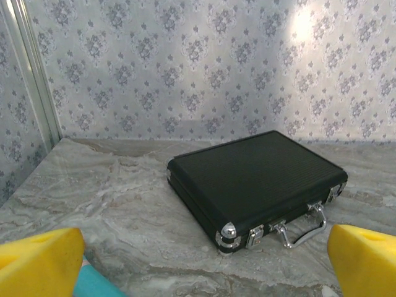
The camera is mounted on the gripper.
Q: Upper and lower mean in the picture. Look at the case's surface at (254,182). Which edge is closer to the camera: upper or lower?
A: Lower
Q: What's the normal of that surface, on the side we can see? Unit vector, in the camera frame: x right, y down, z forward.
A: (0.05, -0.84, -0.53)
